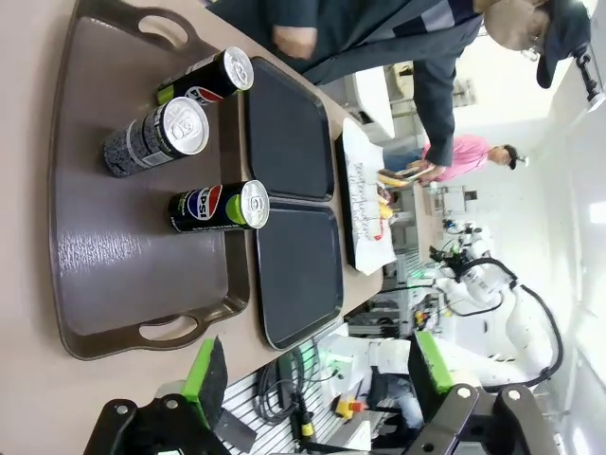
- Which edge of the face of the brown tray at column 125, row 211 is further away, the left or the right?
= right
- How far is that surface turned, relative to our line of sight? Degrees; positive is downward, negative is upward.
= -8
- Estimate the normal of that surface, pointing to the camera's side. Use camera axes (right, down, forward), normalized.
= (0.87, -0.09, -0.48)
